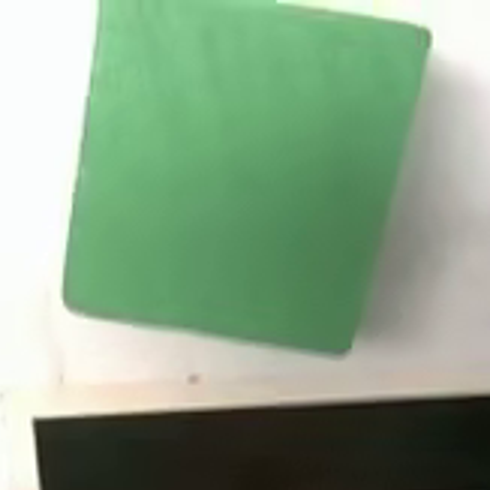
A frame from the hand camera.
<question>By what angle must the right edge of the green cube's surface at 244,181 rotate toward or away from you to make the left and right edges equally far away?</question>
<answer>turn it 2° toward me</answer>
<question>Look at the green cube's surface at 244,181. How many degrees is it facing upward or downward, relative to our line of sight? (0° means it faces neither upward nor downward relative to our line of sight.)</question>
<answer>6° down</answer>
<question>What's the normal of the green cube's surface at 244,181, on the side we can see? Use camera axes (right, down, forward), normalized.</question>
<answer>[0.03, 0.16, -0.99]</answer>
